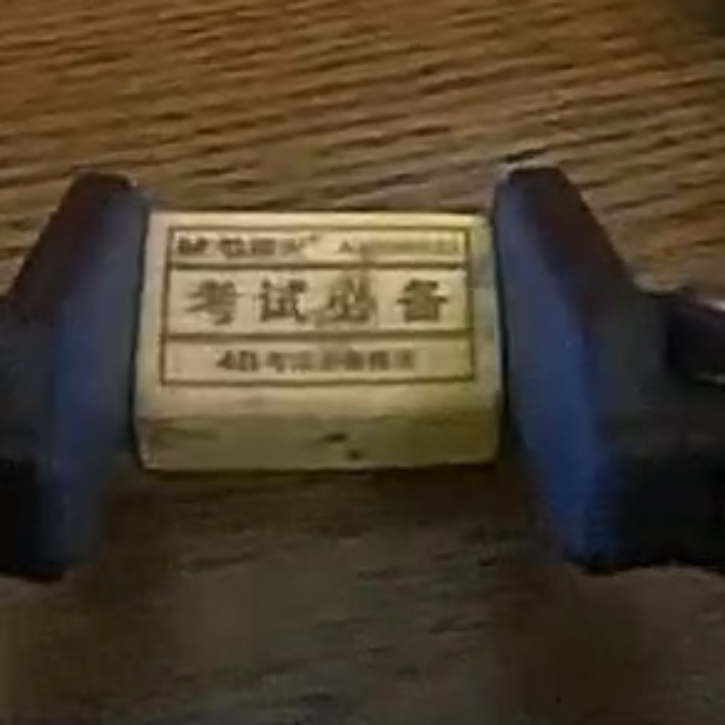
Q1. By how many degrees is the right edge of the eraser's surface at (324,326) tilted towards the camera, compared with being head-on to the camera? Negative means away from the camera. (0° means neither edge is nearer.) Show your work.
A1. Normal (right, down, forward): x=0.05, y=-0.42, z=-0.90
Result: -2

